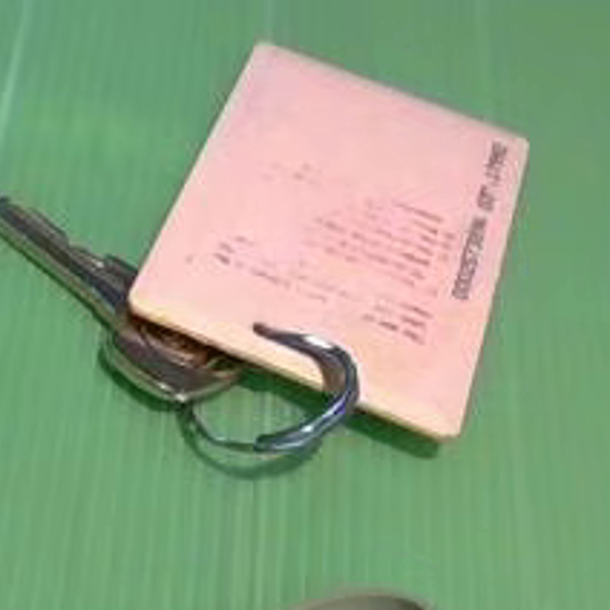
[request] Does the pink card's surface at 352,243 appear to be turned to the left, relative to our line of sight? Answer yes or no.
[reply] No
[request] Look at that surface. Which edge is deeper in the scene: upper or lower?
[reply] The upper edge
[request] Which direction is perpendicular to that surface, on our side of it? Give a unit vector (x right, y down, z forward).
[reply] [0.38, -0.70, -0.60]
